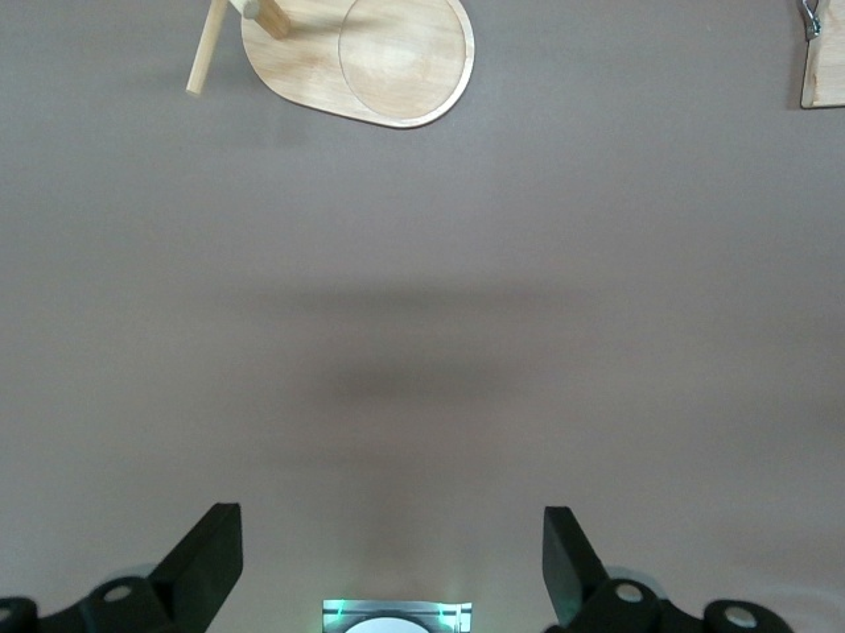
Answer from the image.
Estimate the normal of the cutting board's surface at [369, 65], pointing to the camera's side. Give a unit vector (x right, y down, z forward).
(-0.01, 0.30, -0.95)
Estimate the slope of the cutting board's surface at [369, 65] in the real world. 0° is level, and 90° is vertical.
2°
